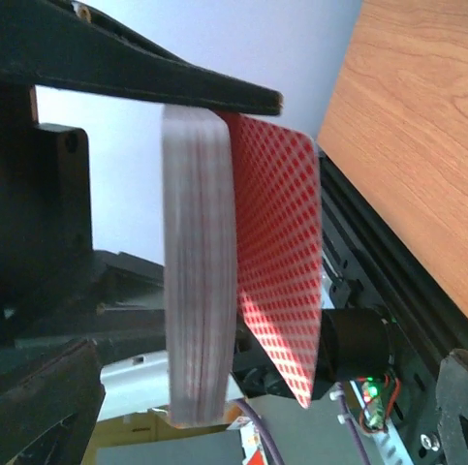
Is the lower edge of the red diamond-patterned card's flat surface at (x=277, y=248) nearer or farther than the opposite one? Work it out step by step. Normal (right, down, forward): (-0.91, 0.22, -0.36)
Result: farther
